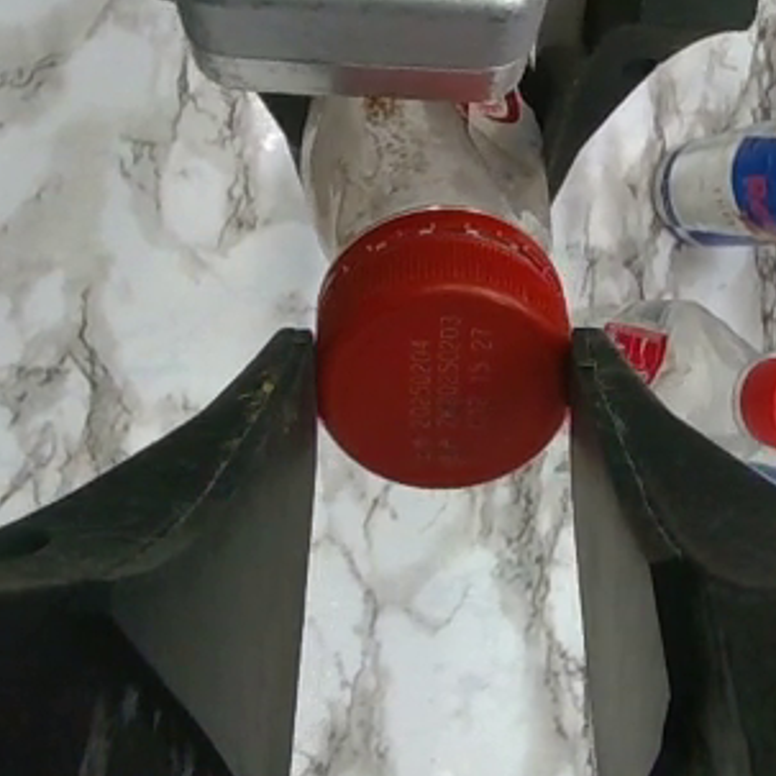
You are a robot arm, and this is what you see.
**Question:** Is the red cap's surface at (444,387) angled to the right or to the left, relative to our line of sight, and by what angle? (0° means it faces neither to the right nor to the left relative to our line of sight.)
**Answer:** right by 3 degrees

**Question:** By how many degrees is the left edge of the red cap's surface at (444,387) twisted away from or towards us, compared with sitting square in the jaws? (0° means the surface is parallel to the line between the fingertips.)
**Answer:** towards by 4 degrees

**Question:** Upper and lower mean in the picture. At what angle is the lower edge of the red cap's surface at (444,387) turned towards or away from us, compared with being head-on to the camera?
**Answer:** away by 35 degrees

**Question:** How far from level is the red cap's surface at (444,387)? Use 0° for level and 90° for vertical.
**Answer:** 33 degrees

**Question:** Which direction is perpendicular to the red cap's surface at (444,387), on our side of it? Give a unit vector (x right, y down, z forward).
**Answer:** x=0.00, y=0.57, z=-0.82

